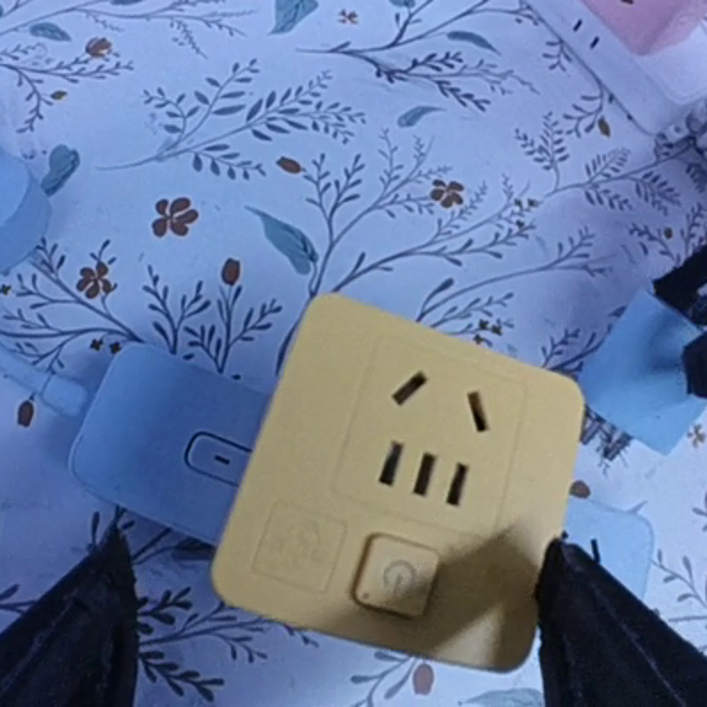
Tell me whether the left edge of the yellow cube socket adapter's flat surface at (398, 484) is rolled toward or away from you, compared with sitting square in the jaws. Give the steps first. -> Normal (right, down, forward): (0.22, -0.31, -0.92)
Line between the fingertips: (1.00, -0.01, 0.02)
Result: toward
